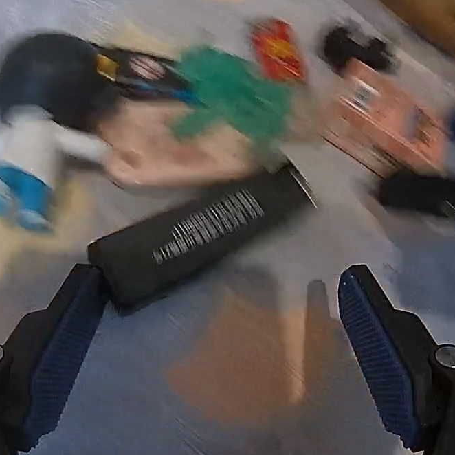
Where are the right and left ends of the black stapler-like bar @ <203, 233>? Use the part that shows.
<304, 177> and <100, 286>
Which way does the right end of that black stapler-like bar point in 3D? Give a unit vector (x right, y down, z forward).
(0.78, -0.43, 0.46)
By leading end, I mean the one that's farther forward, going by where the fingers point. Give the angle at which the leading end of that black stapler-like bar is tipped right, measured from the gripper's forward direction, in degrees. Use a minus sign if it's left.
54
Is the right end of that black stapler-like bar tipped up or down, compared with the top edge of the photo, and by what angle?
28° up
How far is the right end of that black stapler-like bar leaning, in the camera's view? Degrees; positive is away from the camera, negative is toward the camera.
26
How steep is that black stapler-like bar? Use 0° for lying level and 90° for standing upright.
1°
